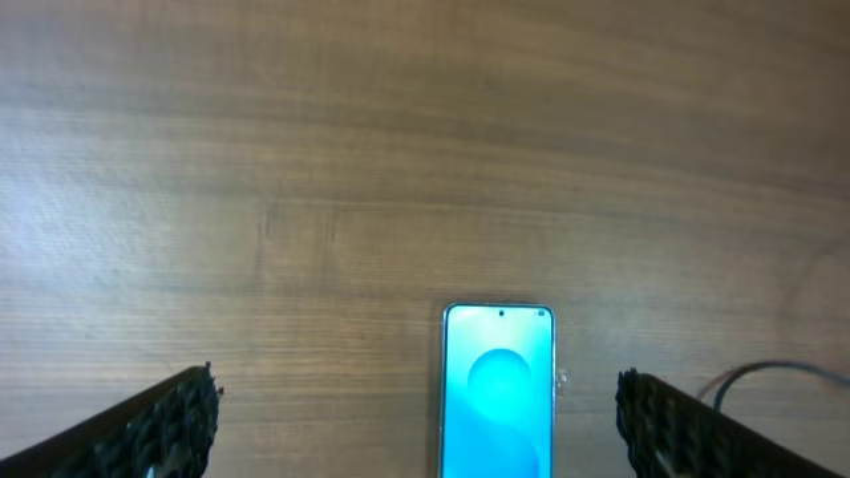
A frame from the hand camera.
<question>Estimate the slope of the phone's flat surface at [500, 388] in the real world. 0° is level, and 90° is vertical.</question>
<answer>3 deg</answer>
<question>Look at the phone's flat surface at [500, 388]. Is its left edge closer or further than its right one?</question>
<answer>closer</answer>
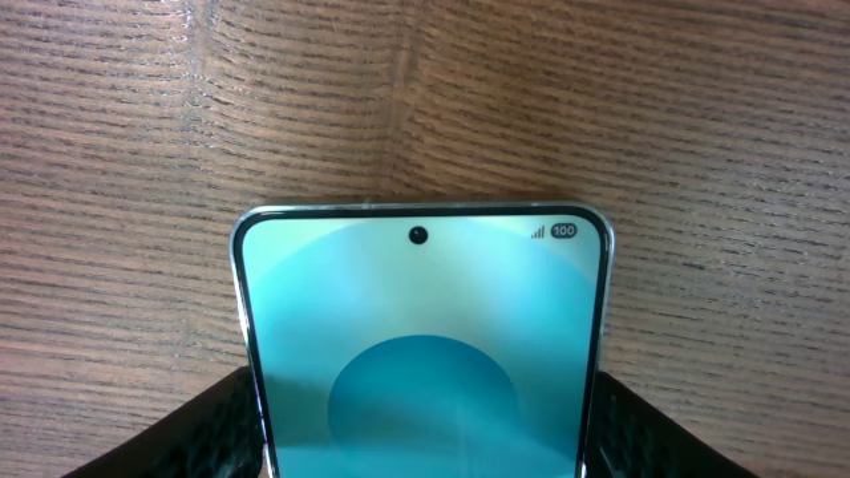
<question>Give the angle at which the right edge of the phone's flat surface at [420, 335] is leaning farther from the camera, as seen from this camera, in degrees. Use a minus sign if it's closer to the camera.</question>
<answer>0</answer>
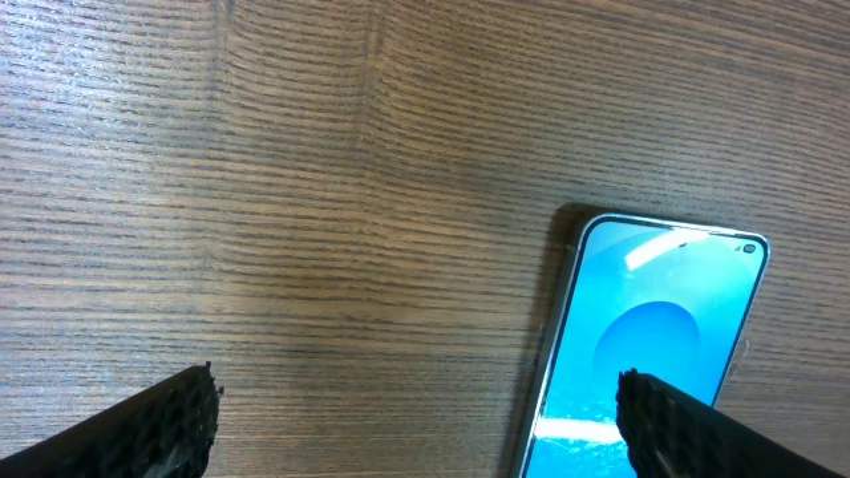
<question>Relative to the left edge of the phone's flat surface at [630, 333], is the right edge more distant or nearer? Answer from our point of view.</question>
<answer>more distant</answer>
